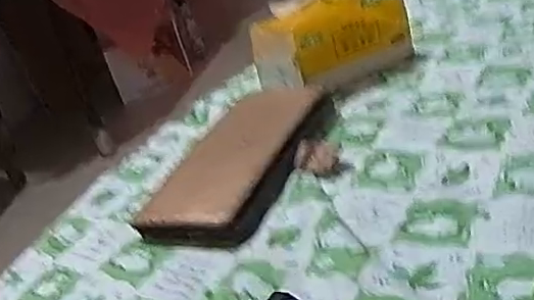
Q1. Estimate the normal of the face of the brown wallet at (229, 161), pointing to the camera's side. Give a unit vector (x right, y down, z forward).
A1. (-0.31, -0.84, -0.44)

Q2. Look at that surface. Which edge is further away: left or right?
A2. Left.

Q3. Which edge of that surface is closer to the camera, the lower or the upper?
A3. Lower.

